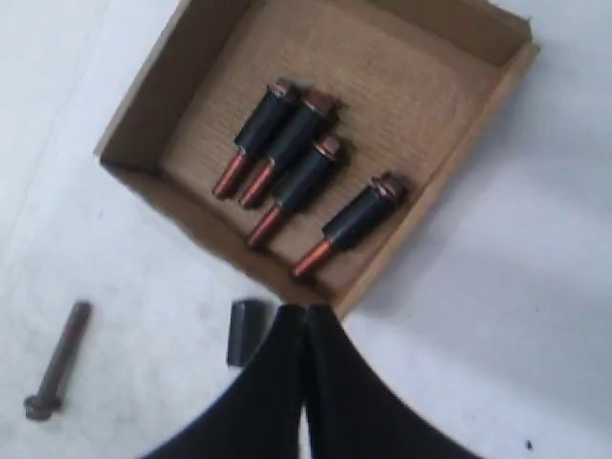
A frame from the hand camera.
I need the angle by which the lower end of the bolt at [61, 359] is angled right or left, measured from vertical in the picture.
22 degrees left

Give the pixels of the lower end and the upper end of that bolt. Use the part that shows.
[37, 420] and [85, 302]

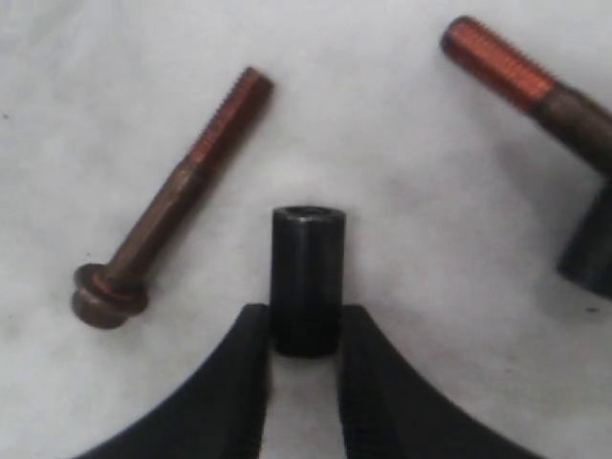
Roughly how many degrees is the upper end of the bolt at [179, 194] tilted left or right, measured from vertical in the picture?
35 degrees right

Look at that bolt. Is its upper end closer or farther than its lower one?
closer

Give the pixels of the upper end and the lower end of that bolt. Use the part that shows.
[261, 74] and [88, 324]

